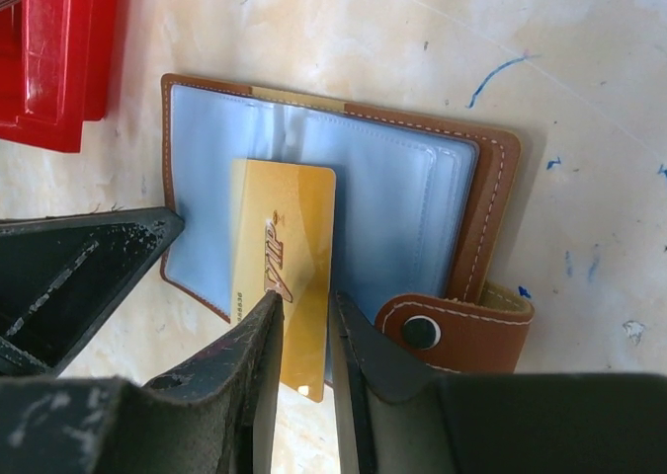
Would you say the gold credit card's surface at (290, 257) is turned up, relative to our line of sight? No.
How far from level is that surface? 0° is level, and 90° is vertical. 1°.
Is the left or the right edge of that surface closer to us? Right.
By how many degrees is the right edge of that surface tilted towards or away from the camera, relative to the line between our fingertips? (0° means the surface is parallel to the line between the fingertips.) Towards by 39°.
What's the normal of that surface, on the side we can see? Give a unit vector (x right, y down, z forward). (-0.60, 0.16, -0.78)
